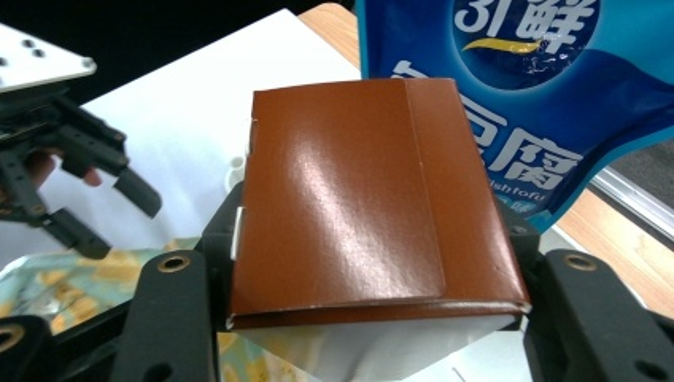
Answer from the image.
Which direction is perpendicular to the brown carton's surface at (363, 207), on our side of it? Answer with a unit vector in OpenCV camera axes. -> x=-0.03, y=-0.53, z=-0.85
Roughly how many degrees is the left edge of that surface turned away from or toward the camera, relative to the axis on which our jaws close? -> Away by 2 deg
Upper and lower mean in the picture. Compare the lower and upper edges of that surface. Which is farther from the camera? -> Upper
